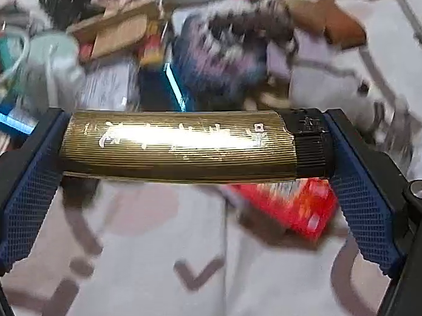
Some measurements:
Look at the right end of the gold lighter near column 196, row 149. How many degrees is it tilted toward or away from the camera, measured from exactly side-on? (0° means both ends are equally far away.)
3 deg toward
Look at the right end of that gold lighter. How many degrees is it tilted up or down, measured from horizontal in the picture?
0 deg
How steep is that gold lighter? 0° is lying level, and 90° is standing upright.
0 deg
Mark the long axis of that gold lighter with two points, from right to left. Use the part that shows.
column 332, row 144 and column 60, row 142
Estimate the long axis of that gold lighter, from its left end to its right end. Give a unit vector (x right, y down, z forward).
x=1.00, y=0.00, z=-0.01
